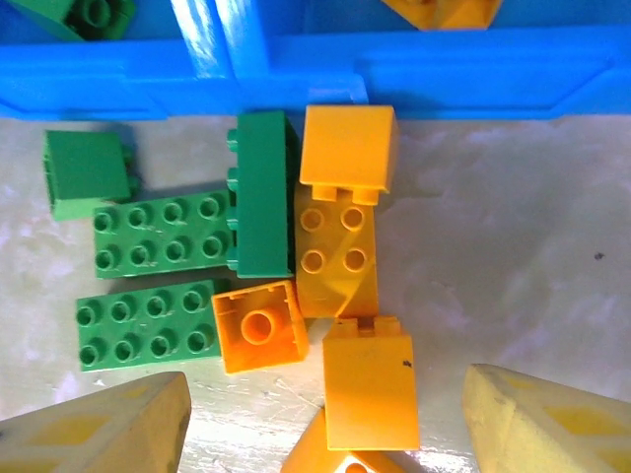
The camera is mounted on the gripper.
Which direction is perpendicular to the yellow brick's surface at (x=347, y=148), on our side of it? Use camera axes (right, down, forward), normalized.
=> x=-0.24, y=-0.03, z=-0.97
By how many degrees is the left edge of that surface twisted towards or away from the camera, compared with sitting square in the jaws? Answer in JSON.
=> {"direction": "away", "degrees": 13}
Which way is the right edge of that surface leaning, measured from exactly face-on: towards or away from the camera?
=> Towards
